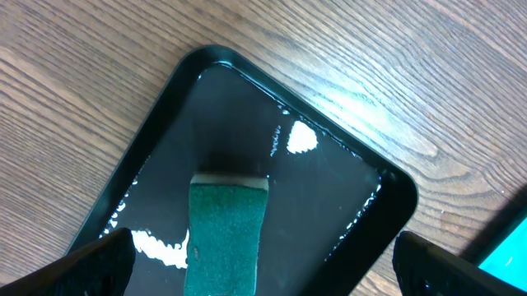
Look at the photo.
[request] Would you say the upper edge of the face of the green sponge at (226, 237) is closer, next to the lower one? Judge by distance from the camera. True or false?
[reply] True.
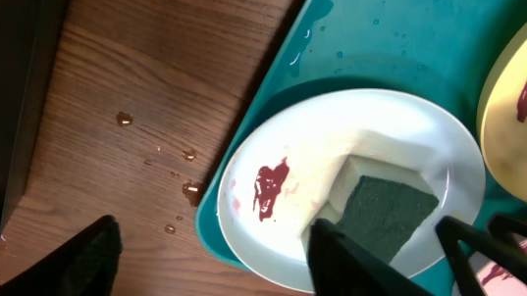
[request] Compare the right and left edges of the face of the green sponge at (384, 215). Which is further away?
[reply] Right.
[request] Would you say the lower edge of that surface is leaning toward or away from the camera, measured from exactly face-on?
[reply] Away.
